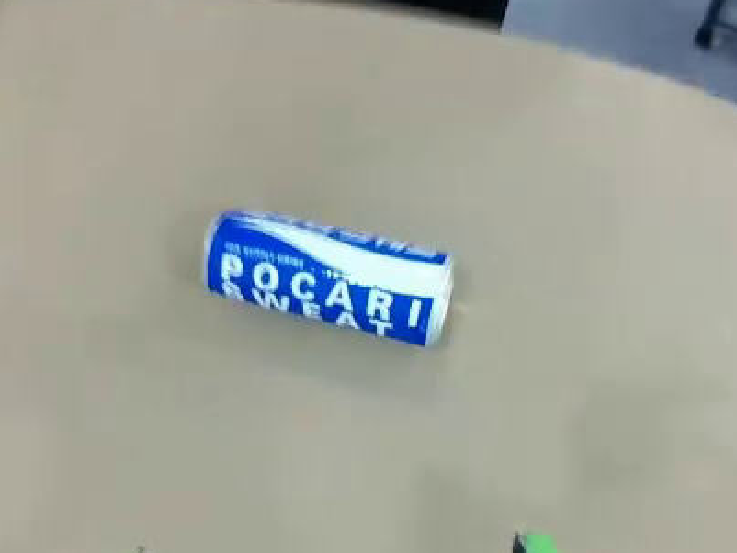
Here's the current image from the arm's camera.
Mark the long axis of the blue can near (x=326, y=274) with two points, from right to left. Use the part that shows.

(x=448, y=305) and (x=204, y=245)

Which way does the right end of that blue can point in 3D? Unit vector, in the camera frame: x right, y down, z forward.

x=0.96, y=0.24, z=-0.17

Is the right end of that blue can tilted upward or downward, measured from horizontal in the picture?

Downward.

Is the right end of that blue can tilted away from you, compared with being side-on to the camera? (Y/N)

N

